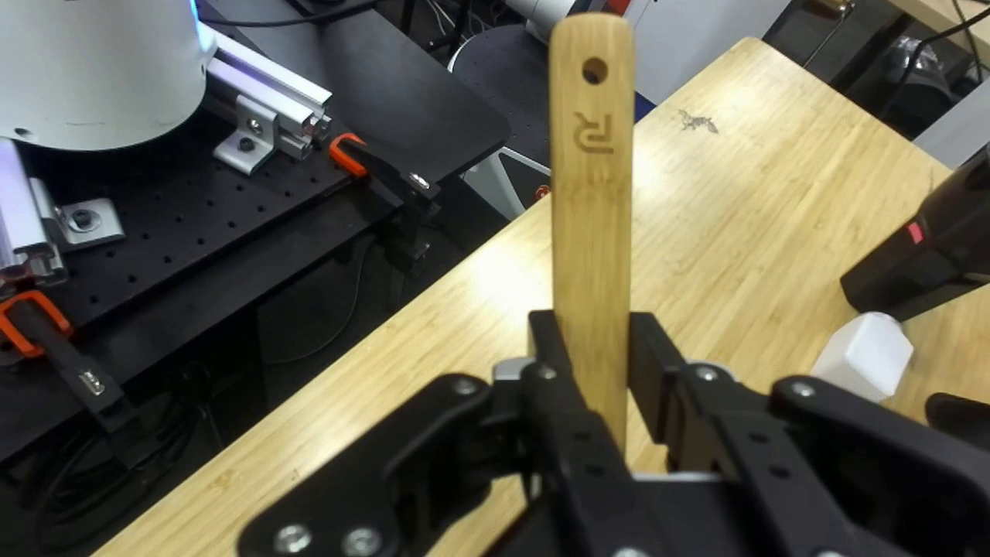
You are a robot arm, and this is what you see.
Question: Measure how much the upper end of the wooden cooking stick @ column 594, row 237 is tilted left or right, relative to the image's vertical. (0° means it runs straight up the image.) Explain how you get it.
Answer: Ends: upper column 591, row 13; lower column 597, row 449
Result: 1 degree left

